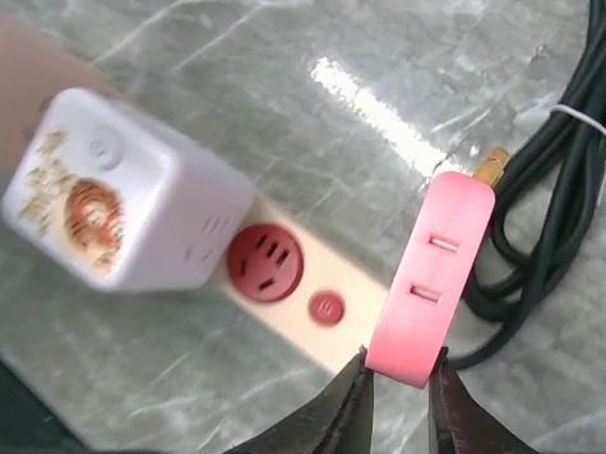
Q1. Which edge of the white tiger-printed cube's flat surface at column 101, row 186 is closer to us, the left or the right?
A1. right

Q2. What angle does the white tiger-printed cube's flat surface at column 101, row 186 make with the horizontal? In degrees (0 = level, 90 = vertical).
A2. 1 degree

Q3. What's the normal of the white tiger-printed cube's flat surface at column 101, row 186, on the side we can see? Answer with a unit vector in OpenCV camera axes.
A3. [-0.33, -0.12, -0.94]

